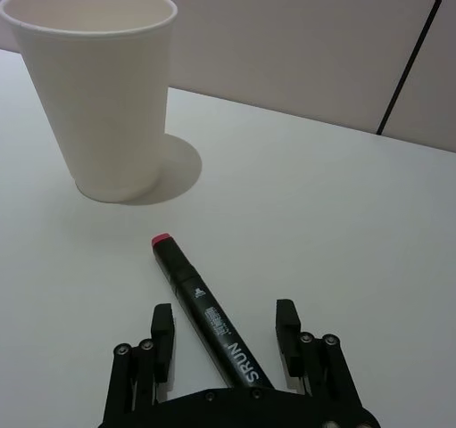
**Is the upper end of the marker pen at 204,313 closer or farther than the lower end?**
farther

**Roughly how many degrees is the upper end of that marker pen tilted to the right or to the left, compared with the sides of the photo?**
32° left

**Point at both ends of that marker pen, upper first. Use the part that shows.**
157,236 and 257,398

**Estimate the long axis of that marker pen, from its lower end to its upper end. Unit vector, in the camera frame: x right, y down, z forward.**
(-0.51, -0.57, 0.64)

